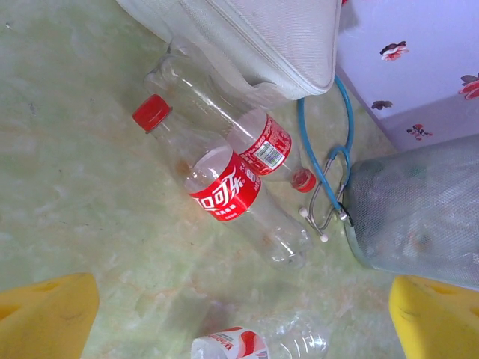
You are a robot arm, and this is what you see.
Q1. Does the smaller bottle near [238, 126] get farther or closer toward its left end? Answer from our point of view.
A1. Closer

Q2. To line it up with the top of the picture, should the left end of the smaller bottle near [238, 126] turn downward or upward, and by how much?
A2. Turn it 40° downward

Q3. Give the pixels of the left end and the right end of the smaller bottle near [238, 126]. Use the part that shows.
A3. [158, 59] and [313, 188]

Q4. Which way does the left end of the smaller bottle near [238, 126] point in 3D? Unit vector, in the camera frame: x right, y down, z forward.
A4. (-0.71, -0.50, -0.49)

